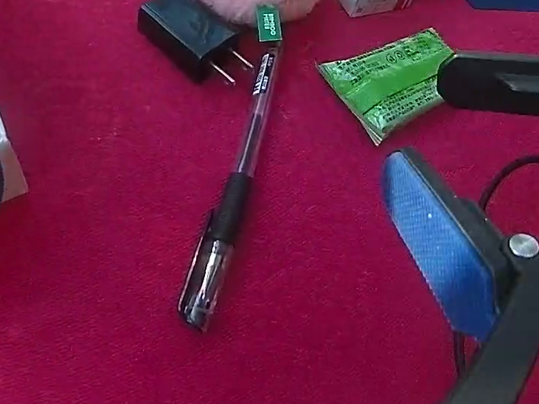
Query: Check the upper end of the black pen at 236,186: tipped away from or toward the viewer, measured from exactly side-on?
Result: Away from the viewer.
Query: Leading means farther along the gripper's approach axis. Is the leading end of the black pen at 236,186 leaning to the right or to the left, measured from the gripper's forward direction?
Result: To the right.
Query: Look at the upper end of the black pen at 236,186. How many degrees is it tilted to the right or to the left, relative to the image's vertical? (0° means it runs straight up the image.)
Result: To the right by 17 degrees.
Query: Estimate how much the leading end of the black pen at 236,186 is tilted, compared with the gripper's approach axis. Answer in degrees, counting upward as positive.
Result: 27
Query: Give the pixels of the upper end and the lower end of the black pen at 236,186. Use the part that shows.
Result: 277,42 and 188,326
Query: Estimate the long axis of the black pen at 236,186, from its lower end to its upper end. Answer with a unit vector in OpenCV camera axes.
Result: (0.22, -0.88, 0.43)
